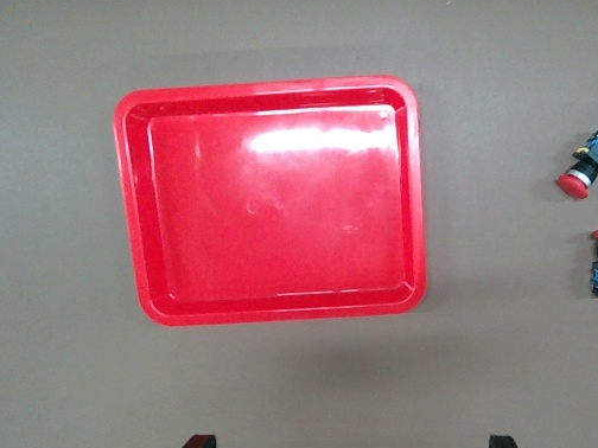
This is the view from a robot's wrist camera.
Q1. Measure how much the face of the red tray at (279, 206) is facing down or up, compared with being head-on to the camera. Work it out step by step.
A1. Normal (right, down, forward): [-0.16, 0.07, -0.98]
Result: Down by 2°

